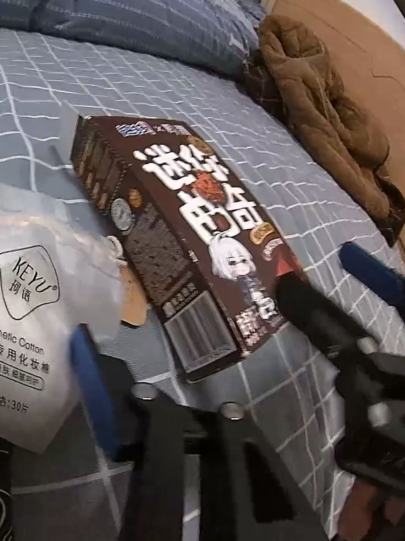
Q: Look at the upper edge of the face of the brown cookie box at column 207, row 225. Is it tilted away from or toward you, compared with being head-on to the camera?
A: Away.
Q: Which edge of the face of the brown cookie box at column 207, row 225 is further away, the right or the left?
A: Right.
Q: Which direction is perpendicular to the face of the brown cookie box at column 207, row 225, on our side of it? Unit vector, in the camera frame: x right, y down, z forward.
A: [0.56, -0.51, -0.65]
